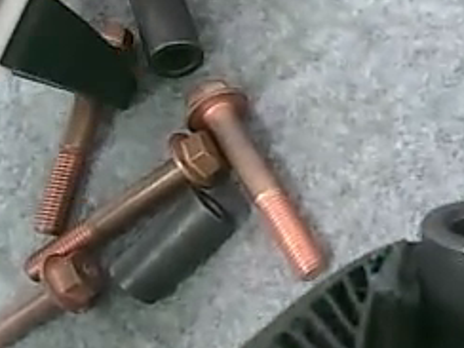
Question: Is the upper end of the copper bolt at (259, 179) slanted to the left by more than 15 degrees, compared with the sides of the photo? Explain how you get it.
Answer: Ends: upper (201, 84); lower (315, 272)
Result: Yes

